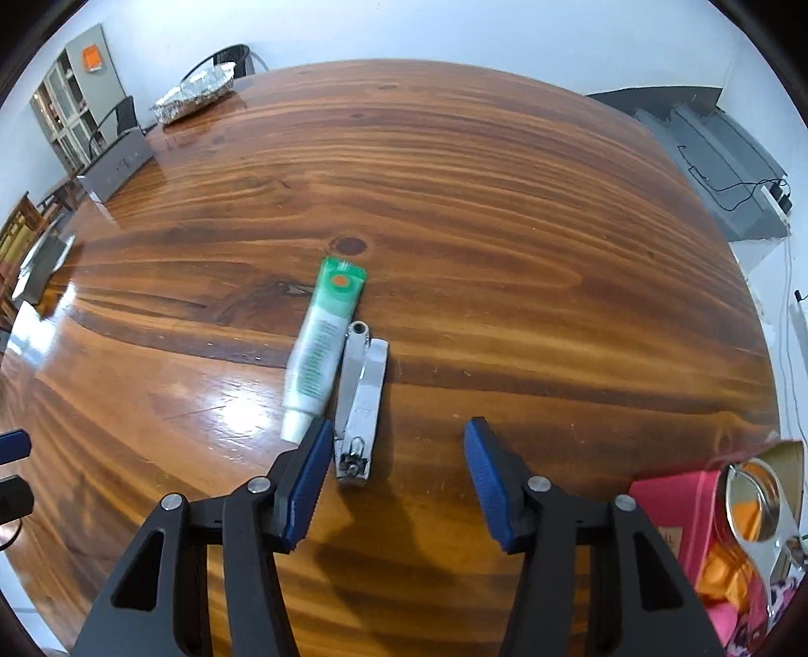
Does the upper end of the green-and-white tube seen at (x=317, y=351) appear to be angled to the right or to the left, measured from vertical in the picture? to the right
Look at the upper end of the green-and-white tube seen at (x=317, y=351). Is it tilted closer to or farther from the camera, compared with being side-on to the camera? farther from the camera
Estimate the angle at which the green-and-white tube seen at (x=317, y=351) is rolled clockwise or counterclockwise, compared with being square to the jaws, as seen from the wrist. clockwise by 13°
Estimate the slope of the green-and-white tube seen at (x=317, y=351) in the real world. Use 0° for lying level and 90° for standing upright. 1°
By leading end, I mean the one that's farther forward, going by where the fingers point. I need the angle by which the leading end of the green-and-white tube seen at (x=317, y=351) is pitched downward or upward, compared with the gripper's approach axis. upward by 49°
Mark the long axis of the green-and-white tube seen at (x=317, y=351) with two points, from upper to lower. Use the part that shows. (x=347, y=261) and (x=292, y=443)
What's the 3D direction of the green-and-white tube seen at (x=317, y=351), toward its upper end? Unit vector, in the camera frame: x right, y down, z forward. (0.17, -0.86, 0.48)
